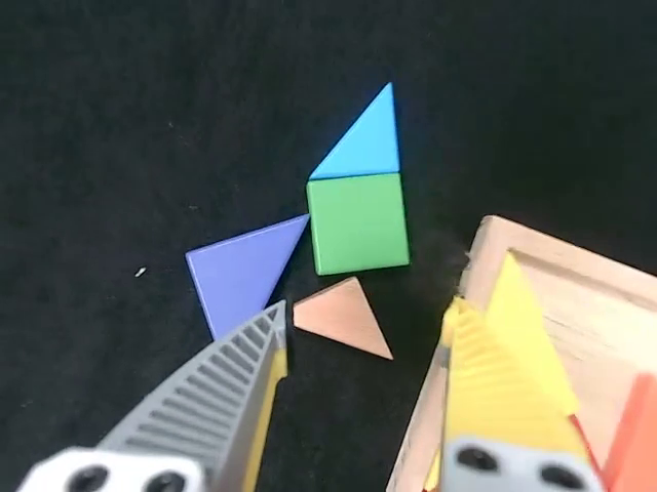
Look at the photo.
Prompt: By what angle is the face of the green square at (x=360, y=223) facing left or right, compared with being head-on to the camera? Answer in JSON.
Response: {"direction": "right", "degrees": 11}

